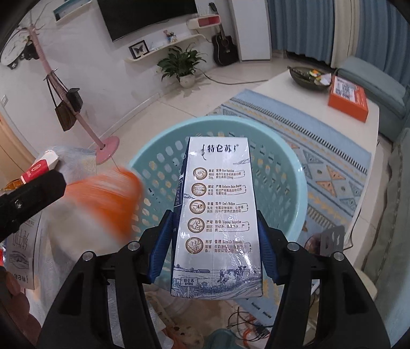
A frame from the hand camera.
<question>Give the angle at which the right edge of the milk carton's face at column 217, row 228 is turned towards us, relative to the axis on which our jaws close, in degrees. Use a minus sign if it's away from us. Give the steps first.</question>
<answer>Normal (right, down, forward): x=-0.08, y=-0.53, z=-0.84
Line between the fingertips: x=1.00, y=0.00, z=-0.05
Result: 2</answer>
